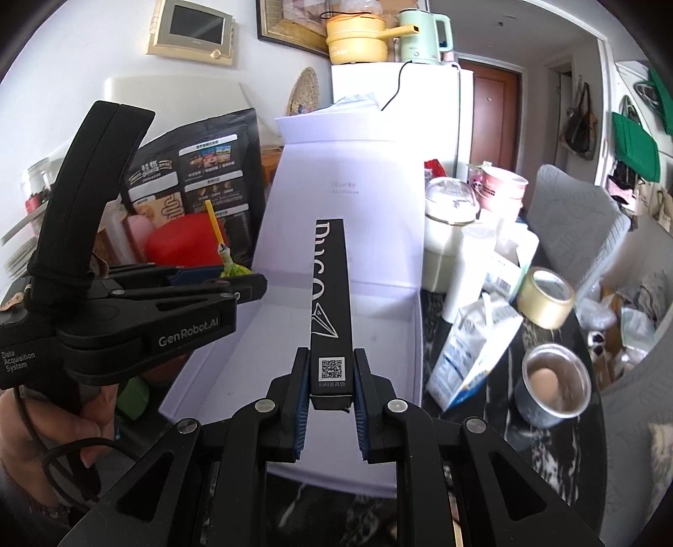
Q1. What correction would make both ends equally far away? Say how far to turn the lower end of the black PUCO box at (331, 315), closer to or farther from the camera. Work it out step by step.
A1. Ends: lower (333, 412); upper (328, 219)
Axis, upper to lower (right, down, forward): [0.04, 0.73, -0.69]
Result: turn it 40 degrees farther from the camera

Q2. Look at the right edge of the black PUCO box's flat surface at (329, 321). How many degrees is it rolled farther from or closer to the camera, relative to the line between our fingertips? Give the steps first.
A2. Normal (right, down, forward): [-0.05, -0.69, -0.73]
Line between the fingertips: [1.00, 0.00, 0.02]
Result: 4 degrees closer to the camera

